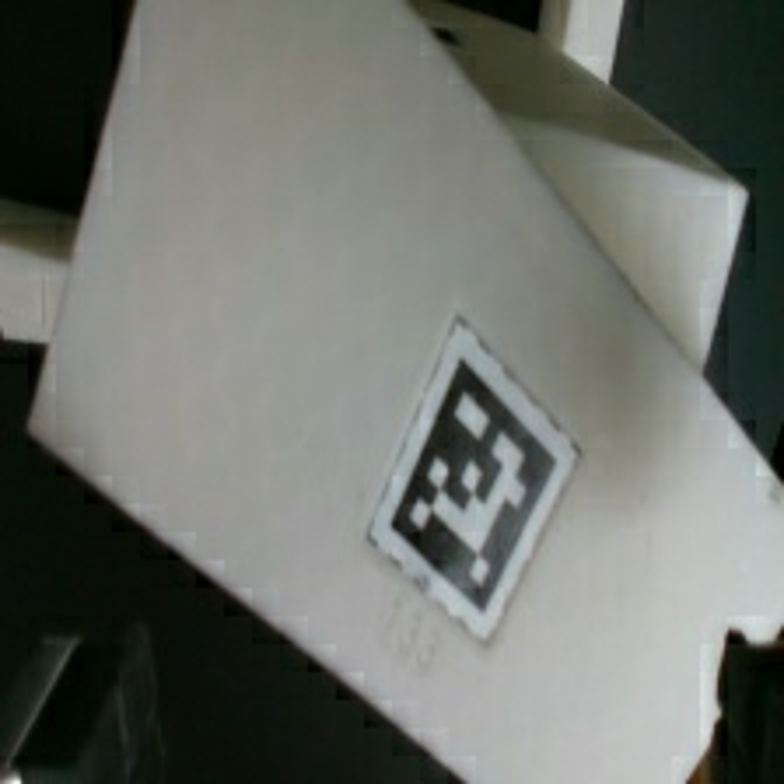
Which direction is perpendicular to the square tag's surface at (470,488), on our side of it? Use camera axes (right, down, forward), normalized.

(0.07, 0.41, -0.91)

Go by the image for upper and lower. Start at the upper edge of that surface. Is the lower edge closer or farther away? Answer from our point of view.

farther away

